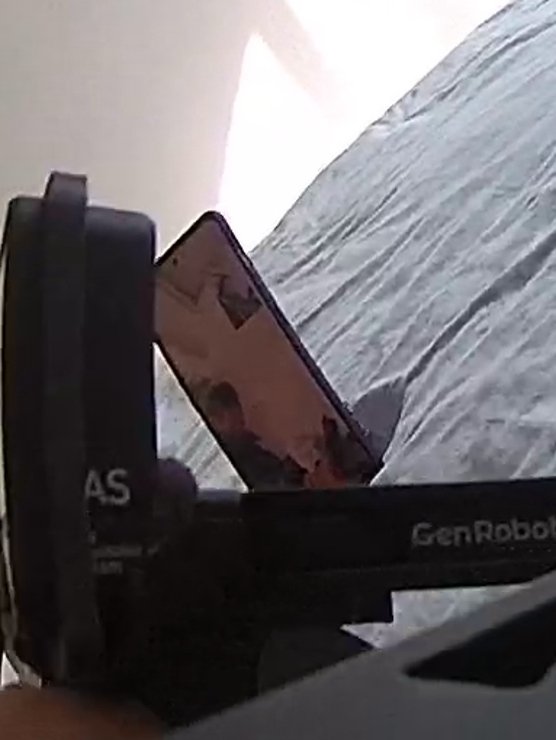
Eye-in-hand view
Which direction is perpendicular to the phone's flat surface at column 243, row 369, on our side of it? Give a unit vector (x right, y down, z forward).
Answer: [-0.43, 0.10, -0.90]
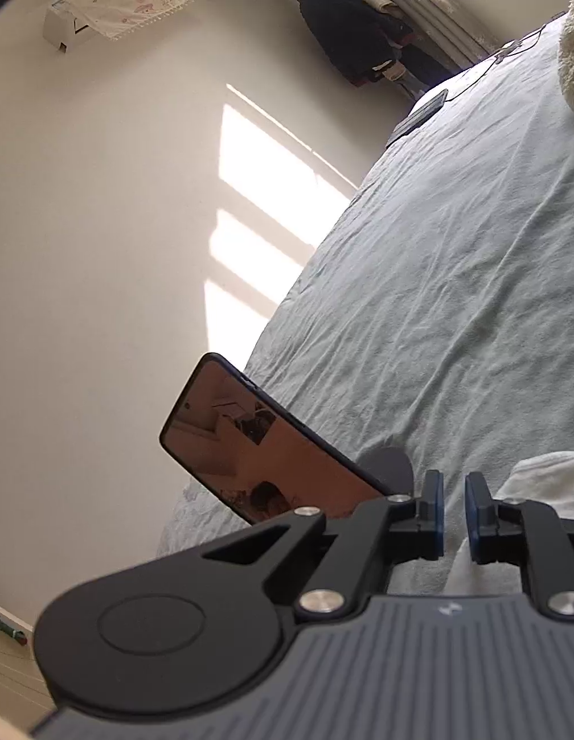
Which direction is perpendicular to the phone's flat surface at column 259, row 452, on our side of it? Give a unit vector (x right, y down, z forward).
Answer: [-0.31, 0.09, -0.95]
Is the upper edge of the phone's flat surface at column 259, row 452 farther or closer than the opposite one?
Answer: Closer
